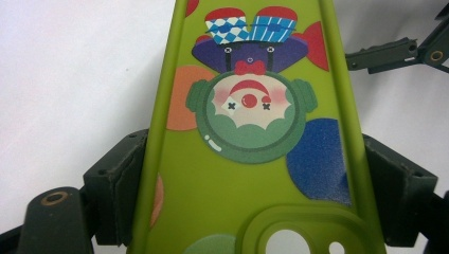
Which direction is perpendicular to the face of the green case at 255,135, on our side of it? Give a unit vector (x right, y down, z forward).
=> [-0.08, -0.40, -0.91]
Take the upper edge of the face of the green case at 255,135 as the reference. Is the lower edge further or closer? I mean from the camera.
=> closer
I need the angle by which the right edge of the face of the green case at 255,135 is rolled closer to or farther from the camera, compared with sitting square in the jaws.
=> closer by 5°
